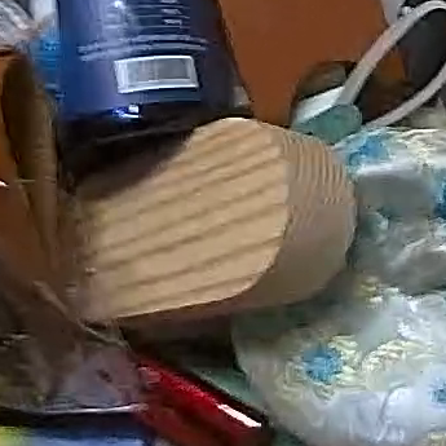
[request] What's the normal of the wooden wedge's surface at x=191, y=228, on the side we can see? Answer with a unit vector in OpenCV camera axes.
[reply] x=-0.71, y=-0.12, z=-0.70
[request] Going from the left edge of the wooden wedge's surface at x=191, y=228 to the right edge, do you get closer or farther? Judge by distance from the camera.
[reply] Closer
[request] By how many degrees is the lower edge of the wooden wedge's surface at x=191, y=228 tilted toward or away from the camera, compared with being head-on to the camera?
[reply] Toward the camera by 10°
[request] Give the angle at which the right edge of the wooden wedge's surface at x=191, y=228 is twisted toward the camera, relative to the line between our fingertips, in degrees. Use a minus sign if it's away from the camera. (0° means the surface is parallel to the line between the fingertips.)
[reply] 46
